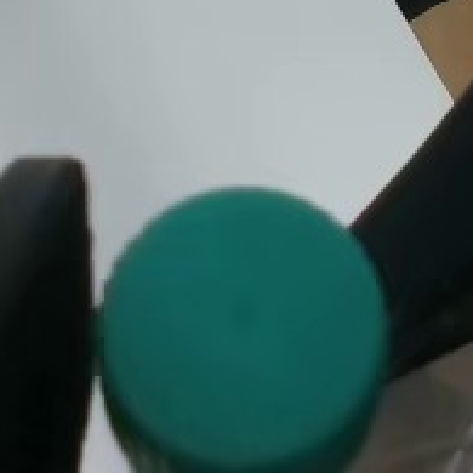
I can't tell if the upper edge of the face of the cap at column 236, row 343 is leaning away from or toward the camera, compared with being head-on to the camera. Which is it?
away
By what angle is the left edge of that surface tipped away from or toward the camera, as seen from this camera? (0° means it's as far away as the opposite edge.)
0 degrees
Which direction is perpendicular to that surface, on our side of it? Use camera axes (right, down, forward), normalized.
x=0.00, y=-0.41, z=-0.91
